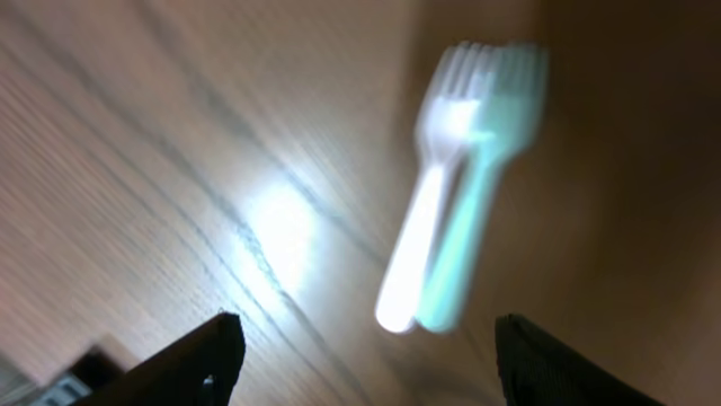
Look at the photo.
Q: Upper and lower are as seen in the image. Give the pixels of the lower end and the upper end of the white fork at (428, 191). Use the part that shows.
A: (388, 330) and (471, 42)
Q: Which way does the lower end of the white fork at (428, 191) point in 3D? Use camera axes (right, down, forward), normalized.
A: x=-0.22, y=0.93, z=0.30
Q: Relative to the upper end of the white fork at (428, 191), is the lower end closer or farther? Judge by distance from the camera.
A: Farther.
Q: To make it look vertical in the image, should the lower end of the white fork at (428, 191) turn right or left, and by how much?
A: Turn it right by 16 degrees.
